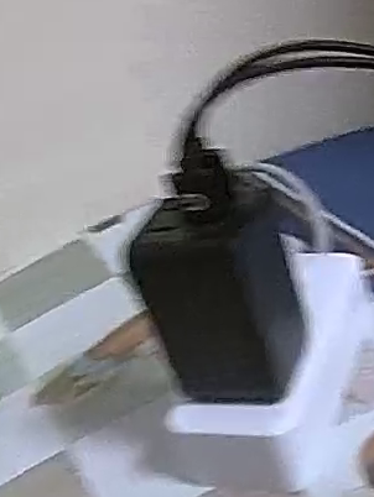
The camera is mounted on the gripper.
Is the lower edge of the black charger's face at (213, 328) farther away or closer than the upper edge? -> farther away
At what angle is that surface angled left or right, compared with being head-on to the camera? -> left by 18 deg
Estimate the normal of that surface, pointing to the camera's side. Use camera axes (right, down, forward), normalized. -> [-0.26, 0.54, -0.80]
